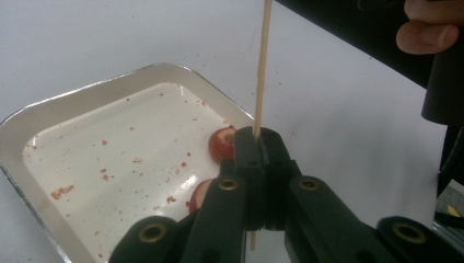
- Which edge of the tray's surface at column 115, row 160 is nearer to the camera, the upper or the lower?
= the lower edge
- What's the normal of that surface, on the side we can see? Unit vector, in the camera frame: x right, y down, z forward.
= (0.26, -0.64, -0.73)
